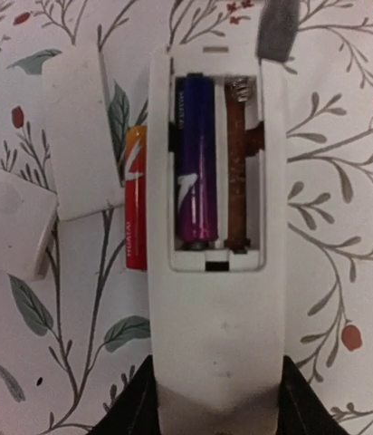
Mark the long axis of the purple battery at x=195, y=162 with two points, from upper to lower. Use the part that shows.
x=197, y=74 and x=195, y=249

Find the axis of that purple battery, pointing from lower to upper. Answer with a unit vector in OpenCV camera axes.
[0.00, -1.00, -0.01]

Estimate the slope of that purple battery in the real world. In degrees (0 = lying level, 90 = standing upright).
2 degrees

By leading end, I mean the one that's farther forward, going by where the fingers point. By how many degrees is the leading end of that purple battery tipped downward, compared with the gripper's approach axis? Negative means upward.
-64

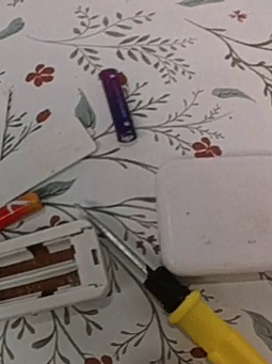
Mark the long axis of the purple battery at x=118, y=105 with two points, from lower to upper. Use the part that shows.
x=128, y=142 and x=107, y=68

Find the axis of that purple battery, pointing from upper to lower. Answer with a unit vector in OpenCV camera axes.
[0.22, 0.94, -0.27]

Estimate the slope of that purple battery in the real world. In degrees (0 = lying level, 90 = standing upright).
3 degrees

